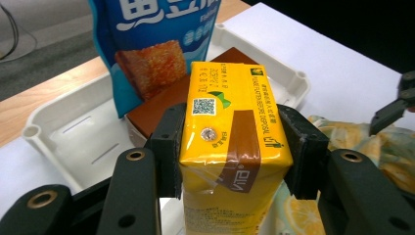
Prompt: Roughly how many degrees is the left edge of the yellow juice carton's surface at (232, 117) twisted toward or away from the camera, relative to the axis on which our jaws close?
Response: 3° toward

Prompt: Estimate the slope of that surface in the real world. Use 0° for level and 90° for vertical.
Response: 8°

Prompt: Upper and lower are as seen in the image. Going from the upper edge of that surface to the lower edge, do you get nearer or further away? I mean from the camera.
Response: nearer

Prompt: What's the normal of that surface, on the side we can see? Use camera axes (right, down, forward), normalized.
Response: [0.06, -0.67, -0.74]

